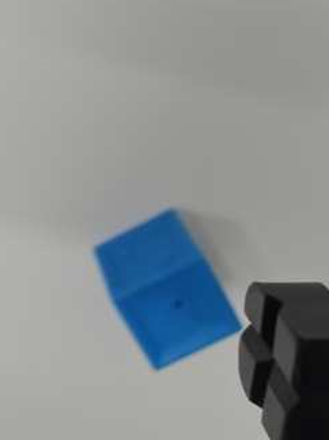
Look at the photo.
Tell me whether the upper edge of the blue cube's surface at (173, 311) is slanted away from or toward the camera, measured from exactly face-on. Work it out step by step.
Normal (right, down, forward): x=0.26, y=0.41, z=-0.87
Result: toward
